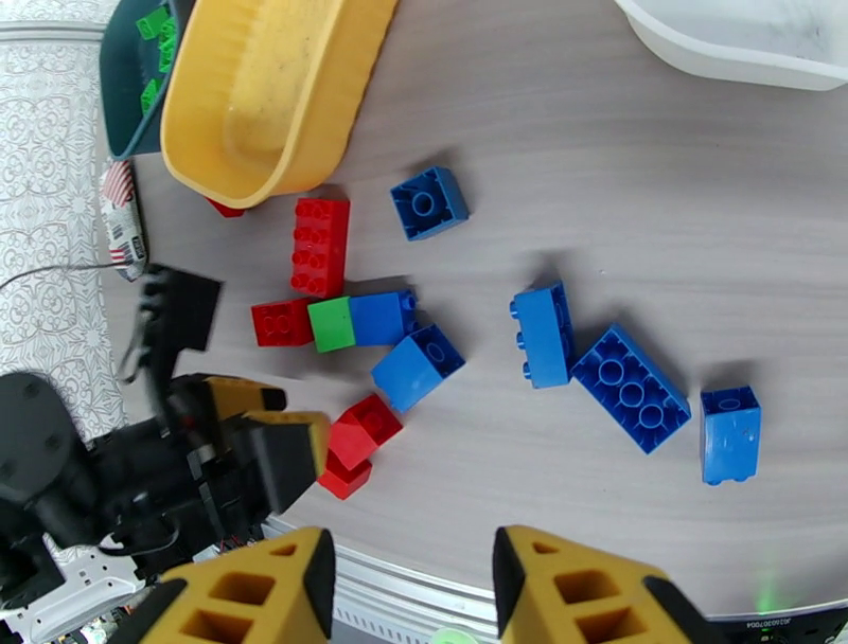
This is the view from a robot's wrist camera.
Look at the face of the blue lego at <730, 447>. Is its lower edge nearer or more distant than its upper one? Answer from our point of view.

more distant

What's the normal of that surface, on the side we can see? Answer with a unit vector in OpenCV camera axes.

(-0.46, 0.19, -0.87)

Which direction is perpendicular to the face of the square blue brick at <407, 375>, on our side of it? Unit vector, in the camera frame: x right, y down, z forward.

(-0.50, 0.16, -0.85)

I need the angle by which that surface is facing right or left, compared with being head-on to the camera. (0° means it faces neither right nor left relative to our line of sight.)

33 degrees left

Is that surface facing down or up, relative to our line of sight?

down

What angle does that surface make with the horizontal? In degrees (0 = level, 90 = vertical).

3 degrees

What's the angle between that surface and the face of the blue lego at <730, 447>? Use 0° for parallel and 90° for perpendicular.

3 degrees

